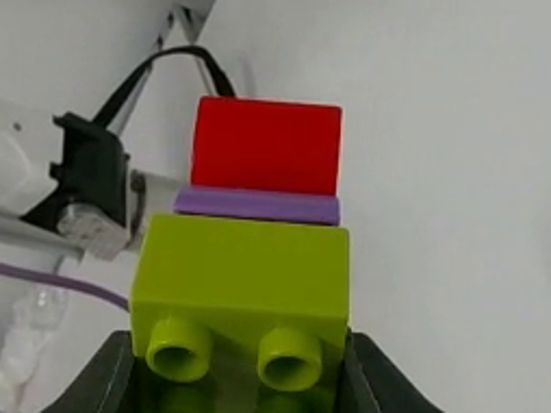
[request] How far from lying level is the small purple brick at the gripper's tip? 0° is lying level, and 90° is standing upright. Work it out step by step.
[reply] Ends: right (340, 211); left (175, 199)
Axis, left to right (right, down, forward): x=1.00, y=0.08, z=0.01
Up: x=-0.85, y=-0.23, z=-0.47
Result: 61 degrees
